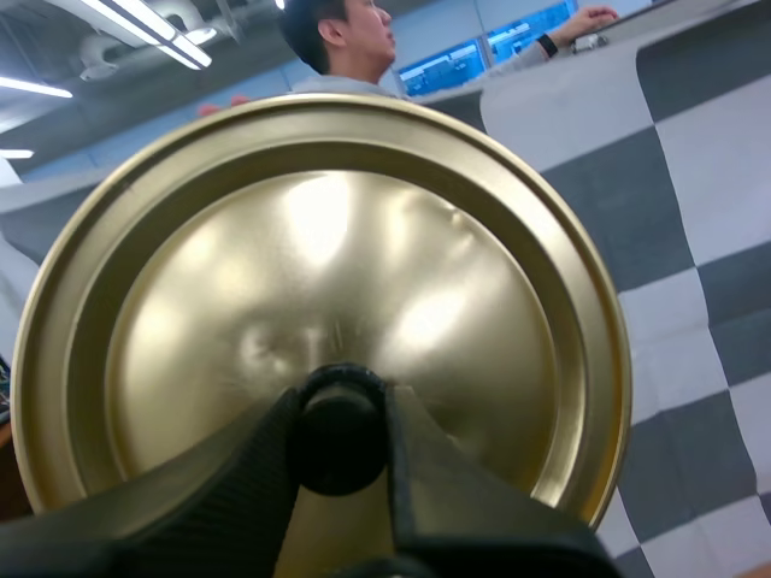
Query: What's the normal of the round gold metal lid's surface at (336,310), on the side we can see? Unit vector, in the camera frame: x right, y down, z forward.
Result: [0.04, -0.02, -1.00]
